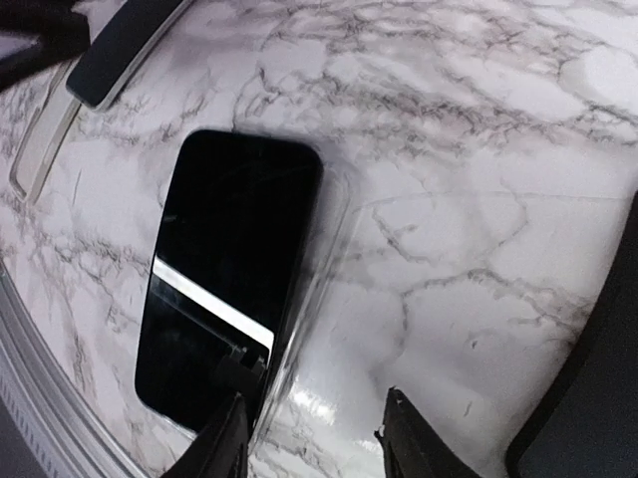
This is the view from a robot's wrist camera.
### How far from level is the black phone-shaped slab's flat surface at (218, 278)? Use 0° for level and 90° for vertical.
2°

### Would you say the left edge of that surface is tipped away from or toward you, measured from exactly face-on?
away

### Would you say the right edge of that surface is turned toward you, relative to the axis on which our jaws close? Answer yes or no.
yes

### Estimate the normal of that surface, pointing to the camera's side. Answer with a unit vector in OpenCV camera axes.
[-0.25, -0.13, -0.96]

